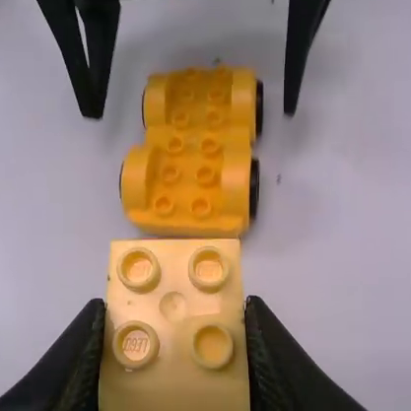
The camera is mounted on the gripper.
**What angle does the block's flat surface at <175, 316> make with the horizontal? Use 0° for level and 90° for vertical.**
11 deg.

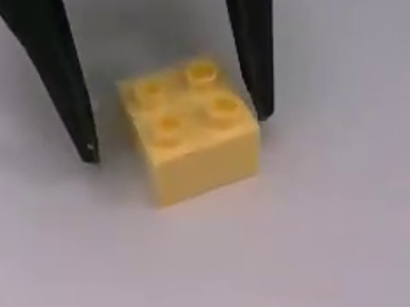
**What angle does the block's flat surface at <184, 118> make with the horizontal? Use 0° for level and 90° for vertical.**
4 deg.

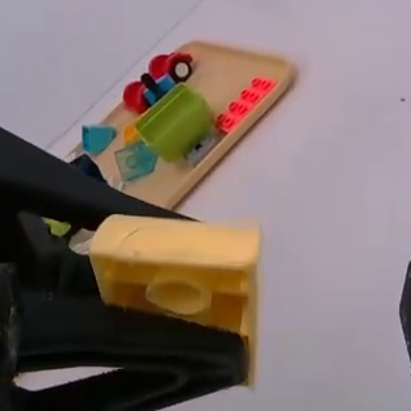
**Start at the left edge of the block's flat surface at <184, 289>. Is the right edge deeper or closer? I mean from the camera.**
Closer.

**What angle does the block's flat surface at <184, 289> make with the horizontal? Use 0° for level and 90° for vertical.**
89 deg.

